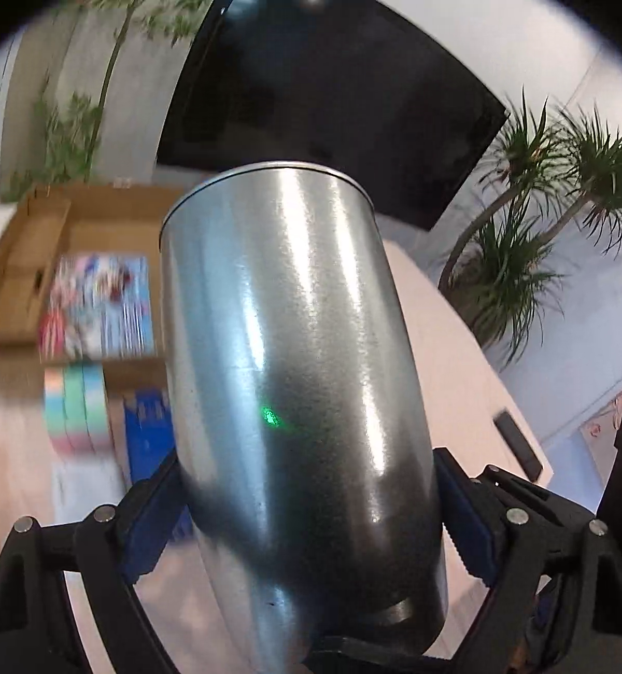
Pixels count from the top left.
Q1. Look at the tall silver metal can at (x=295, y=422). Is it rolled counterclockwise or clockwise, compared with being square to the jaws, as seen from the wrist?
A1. CCW

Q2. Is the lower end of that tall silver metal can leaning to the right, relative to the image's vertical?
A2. yep

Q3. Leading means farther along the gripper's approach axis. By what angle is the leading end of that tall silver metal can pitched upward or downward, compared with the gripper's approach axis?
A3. up by 63 degrees

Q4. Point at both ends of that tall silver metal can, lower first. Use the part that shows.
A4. (x=350, y=671) and (x=252, y=164)

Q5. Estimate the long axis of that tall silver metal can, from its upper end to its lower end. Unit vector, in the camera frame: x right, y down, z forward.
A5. [0.19, 0.95, -0.25]

